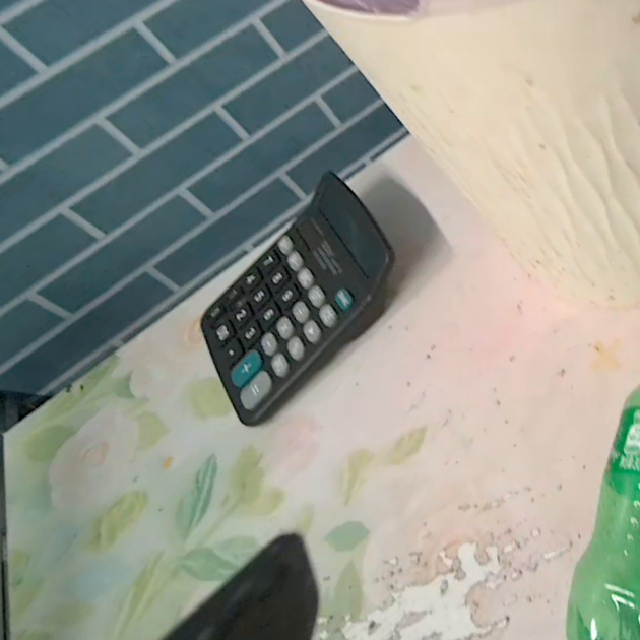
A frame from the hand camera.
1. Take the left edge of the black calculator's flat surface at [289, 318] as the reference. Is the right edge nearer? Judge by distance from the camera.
yep
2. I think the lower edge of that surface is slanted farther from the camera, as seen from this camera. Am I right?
nope
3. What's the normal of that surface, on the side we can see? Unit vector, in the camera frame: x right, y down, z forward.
x=-0.64, y=-0.39, z=-0.66
